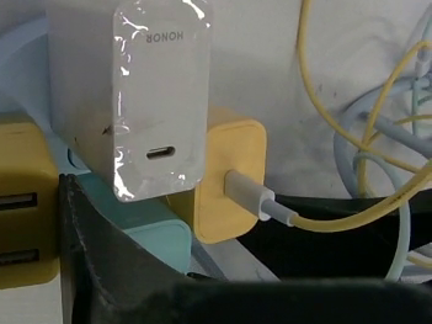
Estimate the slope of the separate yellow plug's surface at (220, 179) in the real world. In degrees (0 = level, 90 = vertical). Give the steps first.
Normal (right, down, forward): x=0.57, y=0.37, z=-0.73
Up: x=0.62, y=0.43, z=-0.66
Result: 6°.

